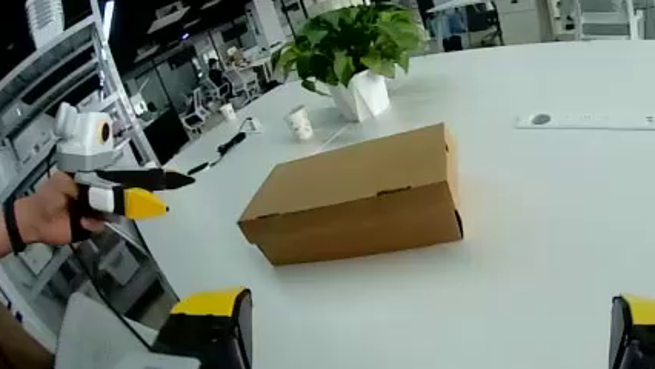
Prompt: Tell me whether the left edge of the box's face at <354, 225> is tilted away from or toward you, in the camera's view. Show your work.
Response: Normal (right, down, forward): (-0.26, 0.60, -0.76)
Result: Away from me.

